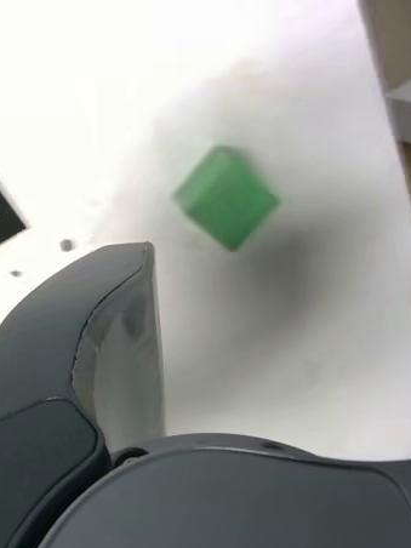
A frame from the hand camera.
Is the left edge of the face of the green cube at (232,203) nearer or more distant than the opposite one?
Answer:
Nearer
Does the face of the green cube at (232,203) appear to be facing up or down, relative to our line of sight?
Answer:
Down
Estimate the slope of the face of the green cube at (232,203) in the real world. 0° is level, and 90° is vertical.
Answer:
4 degrees
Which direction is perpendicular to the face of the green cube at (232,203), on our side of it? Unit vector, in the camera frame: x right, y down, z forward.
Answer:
(0.21, 0.35, -0.91)
